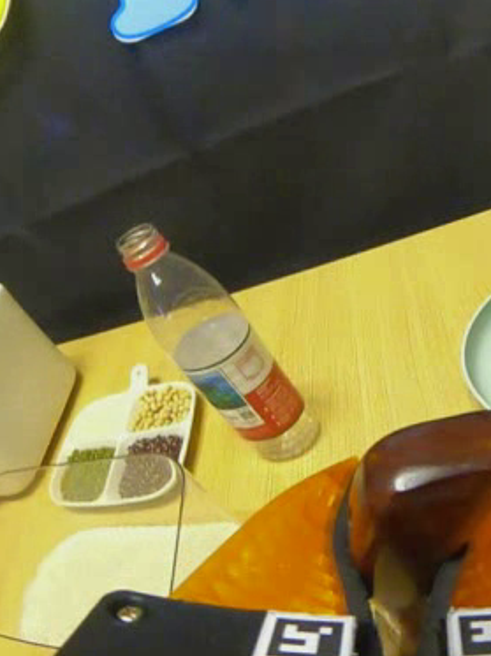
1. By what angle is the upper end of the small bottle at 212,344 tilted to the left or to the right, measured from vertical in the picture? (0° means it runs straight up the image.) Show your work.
Ends: upper 131,230; lower 303,453
Result: 38 deg left.
